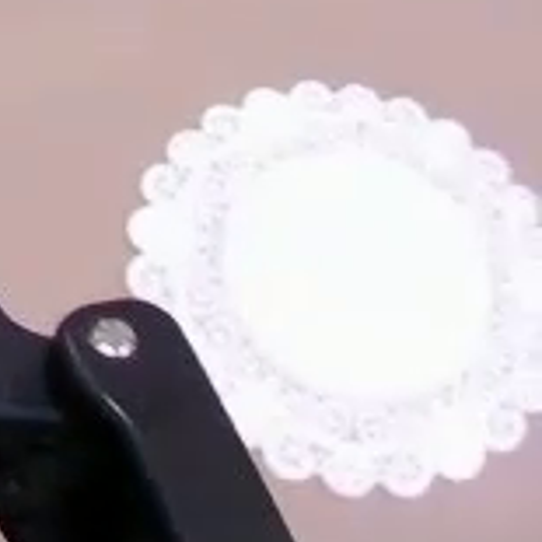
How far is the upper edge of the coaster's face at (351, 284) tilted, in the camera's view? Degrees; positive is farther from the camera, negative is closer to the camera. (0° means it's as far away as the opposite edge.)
39

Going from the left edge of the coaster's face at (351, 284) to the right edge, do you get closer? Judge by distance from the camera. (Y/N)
N

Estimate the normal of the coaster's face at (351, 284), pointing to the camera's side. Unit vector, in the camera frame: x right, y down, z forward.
x=0.29, y=-0.61, z=-0.74

